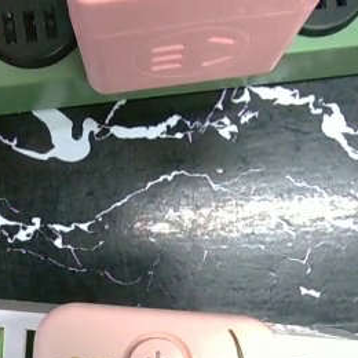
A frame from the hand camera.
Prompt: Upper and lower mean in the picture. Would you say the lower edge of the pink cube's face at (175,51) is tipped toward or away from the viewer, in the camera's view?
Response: away from the viewer

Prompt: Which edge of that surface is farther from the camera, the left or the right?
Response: the right edge

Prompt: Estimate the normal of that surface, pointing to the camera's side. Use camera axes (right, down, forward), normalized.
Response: (0.13, 0.98, -0.16)

